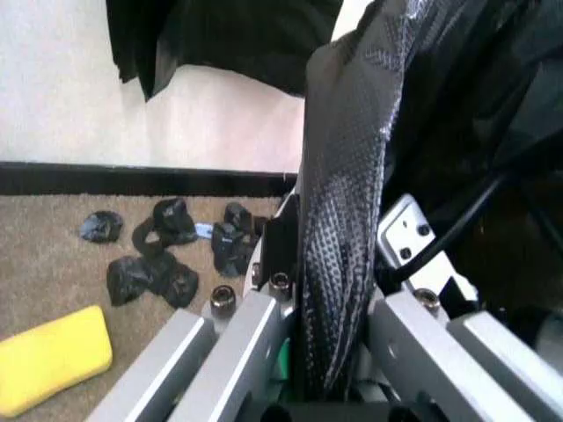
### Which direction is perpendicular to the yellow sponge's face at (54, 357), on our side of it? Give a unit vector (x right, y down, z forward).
(0.31, -0.64, -0.70)

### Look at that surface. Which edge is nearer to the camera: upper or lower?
Lower.

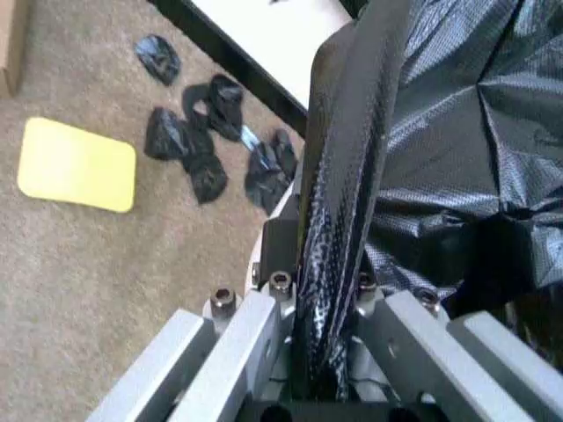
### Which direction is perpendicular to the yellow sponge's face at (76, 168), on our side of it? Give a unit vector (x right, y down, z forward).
(0.59, -0.16, -0.79)

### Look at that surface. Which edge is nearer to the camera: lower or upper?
Lower.

